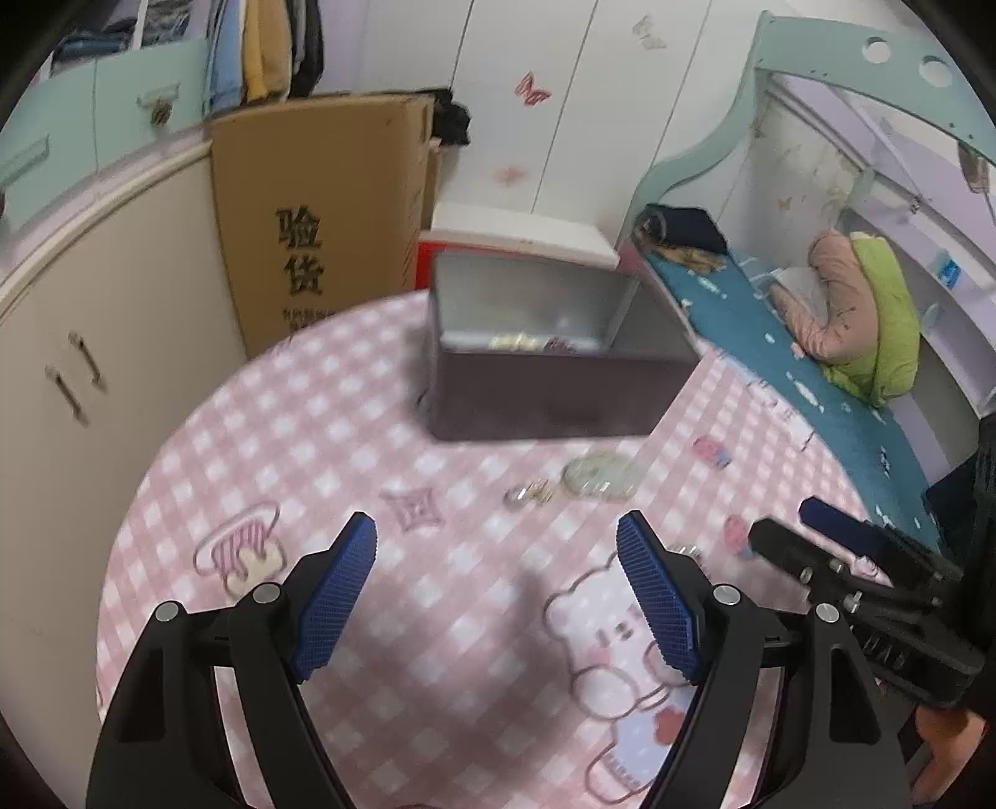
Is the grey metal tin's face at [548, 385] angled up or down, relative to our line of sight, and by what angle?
48° down.
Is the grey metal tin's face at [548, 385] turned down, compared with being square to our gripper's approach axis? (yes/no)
Yes.
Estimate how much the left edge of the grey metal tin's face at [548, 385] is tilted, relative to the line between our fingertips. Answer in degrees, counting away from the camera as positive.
-9
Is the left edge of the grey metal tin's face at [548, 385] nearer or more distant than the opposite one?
Nearer.
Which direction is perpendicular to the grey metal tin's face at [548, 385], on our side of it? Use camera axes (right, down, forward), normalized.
x=0.16, y=0.75, z=-0.64
